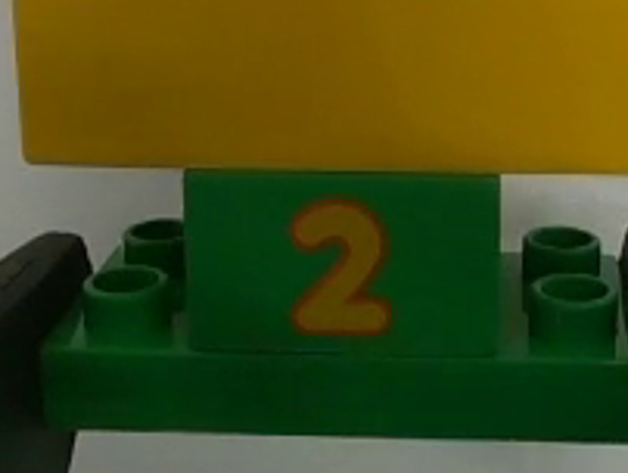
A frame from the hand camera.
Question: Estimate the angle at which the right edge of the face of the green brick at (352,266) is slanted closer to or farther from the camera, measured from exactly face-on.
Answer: 5° closer.

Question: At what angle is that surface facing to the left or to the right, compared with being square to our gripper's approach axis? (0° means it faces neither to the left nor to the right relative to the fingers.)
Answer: 3° left.

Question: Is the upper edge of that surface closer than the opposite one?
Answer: Yes.

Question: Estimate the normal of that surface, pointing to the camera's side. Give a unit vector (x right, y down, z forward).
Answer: (-0.12, 0.31, -0.94)

